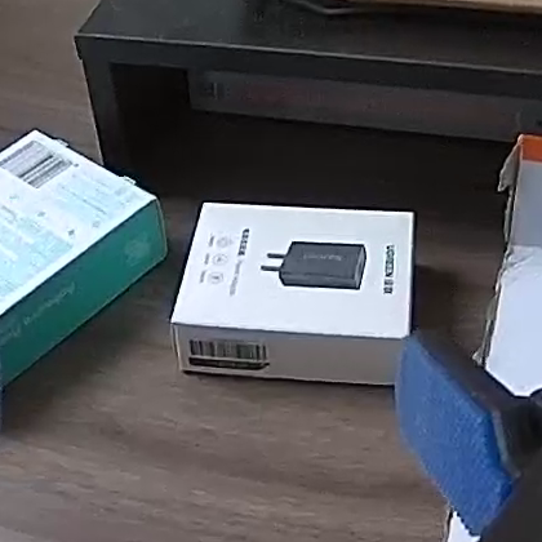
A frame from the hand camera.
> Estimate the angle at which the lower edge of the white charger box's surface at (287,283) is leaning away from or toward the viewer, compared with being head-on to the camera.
42 deg toward
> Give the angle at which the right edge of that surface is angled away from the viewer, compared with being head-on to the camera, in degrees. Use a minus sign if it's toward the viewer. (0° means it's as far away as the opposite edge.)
-3
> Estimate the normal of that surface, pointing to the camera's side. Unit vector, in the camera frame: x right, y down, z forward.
x=-0.05, y=-0.68, z=-0.73
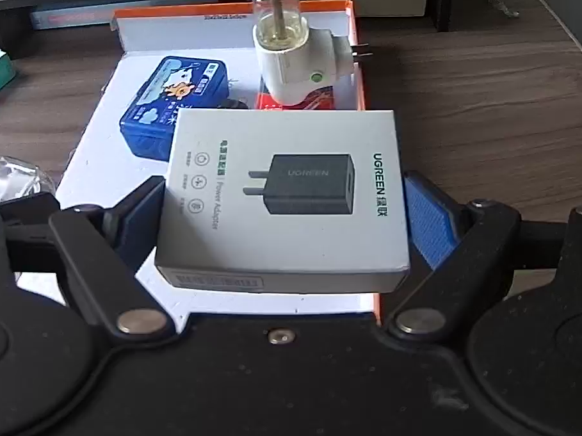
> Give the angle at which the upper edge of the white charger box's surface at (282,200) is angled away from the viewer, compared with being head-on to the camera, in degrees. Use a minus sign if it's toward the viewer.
26
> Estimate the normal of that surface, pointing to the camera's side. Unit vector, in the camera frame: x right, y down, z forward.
x=0.01, y=-0.40, z=-0.92
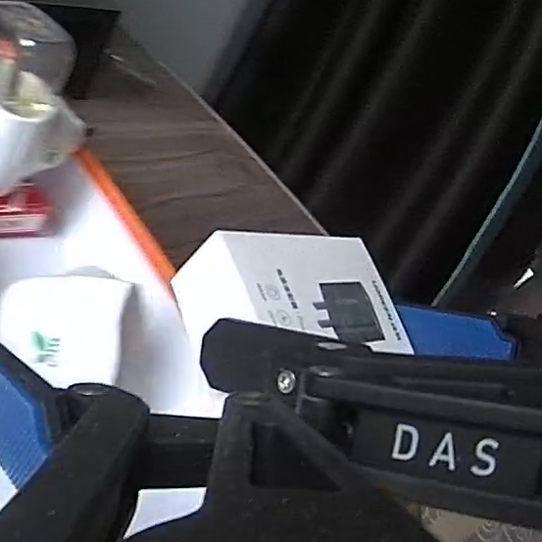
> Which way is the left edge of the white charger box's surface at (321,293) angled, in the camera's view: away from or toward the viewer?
toward
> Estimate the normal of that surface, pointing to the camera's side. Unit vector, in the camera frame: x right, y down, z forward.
x=0.62, y=-0.57, z=-0.55
